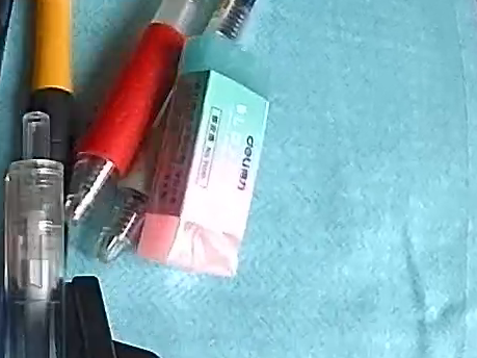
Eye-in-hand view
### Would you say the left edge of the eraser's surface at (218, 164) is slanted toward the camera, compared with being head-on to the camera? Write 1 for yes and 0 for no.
1

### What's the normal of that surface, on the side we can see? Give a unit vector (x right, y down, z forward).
x=0.69, y=0.01, z=-0.73

